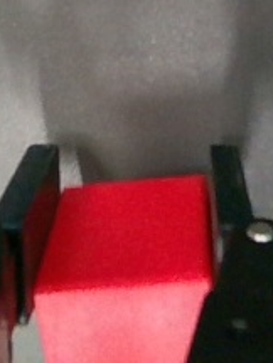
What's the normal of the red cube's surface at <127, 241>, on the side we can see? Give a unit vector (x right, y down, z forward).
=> x=-0.08, y=-0.78, z=-0.61
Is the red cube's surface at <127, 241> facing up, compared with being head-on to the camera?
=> Yes.
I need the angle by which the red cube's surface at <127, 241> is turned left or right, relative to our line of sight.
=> 8 deg left.
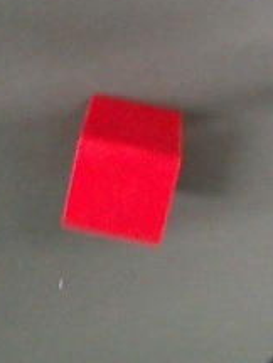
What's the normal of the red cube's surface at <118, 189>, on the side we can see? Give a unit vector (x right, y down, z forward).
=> x=-0.05, y=0.51, z=-0.86
